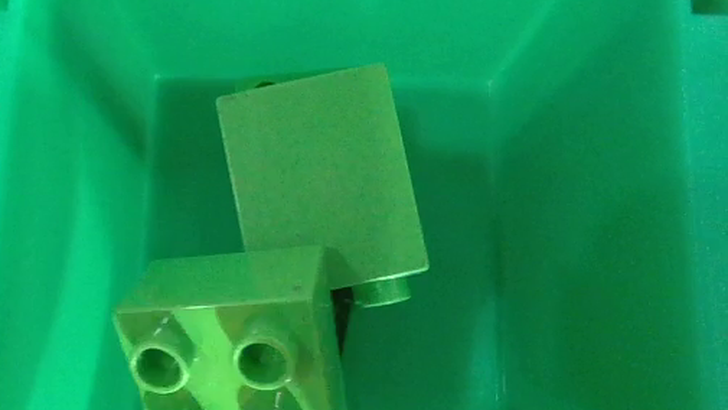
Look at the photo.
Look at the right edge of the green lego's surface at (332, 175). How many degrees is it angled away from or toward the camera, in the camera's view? 2° away
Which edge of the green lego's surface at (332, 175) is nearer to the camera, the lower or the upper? Lower
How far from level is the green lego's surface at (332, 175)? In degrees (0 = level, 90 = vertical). 1°
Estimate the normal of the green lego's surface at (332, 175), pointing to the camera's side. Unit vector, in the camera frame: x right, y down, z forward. (0.09, -0.23, -0.97)
